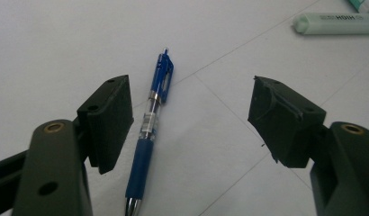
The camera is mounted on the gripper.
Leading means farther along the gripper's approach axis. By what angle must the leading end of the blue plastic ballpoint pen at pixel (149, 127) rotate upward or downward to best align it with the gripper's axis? turn it 40° down
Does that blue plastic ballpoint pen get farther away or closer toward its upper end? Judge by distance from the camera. farther away
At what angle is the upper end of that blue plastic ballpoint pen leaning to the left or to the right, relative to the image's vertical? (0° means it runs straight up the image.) 14° right
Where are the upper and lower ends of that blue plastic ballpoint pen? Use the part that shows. (169, 48) and (128, 215)
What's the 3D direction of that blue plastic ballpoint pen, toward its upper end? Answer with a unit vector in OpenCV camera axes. x=0.13, y=-0.83, z=0.54
